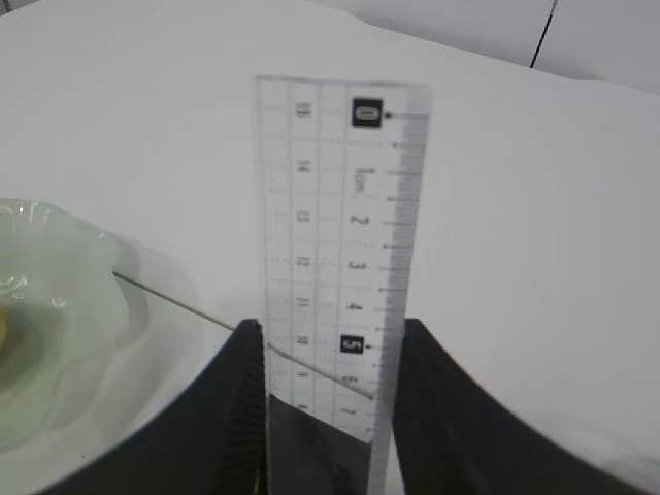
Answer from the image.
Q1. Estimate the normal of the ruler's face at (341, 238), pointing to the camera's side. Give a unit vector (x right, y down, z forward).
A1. [-0.16, 0.48, -0.86]

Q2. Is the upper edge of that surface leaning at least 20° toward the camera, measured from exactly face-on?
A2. Yes

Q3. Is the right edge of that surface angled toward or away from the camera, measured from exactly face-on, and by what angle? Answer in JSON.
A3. {"direction": "toward", "degrees": 9}

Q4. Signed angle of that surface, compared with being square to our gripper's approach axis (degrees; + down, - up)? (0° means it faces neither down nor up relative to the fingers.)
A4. 3

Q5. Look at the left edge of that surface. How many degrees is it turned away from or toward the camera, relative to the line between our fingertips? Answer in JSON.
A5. {"direction": "away", "degrees": 10}

